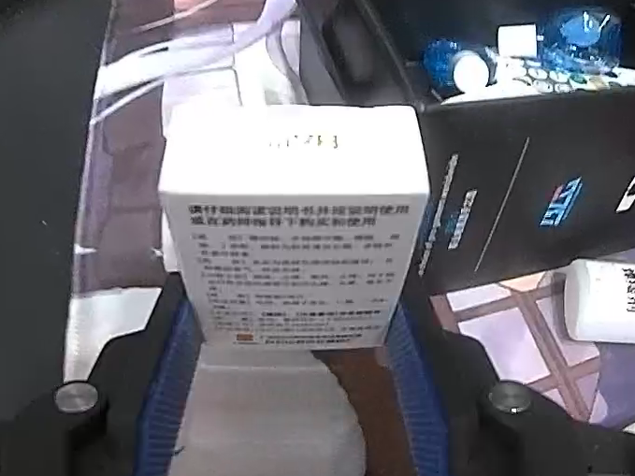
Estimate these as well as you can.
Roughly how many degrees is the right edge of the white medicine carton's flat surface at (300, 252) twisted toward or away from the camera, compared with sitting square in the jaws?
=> toward by 1°
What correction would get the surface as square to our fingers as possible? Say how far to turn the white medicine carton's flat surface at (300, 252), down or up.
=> turn it up by 30°
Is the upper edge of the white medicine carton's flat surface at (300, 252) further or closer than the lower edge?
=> closer
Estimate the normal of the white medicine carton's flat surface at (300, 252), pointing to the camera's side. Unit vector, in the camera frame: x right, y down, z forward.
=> [0.01, 0.82, -0.57]
